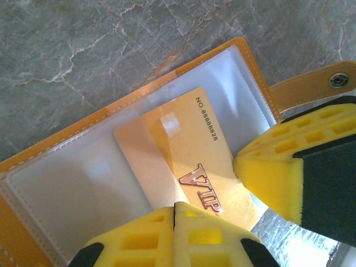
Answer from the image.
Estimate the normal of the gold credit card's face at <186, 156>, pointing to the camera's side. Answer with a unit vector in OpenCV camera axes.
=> (0.45, -0.11, -0.89)
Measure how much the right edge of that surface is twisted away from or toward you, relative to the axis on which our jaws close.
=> away from me by 28 degrees
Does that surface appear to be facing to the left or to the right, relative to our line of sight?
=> to the right
